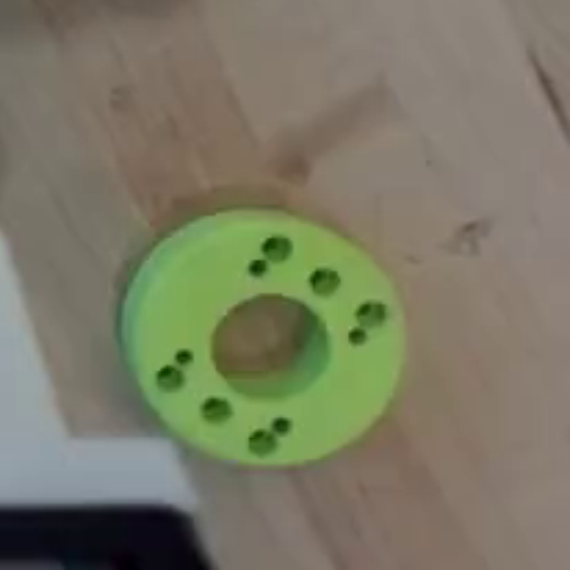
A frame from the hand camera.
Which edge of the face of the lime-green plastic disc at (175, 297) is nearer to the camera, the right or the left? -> left
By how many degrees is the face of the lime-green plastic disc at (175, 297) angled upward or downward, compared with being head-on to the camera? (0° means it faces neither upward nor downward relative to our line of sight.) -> 22° down
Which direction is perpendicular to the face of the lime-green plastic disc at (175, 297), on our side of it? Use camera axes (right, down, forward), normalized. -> x=0.36, y=0.34, z=-0.87
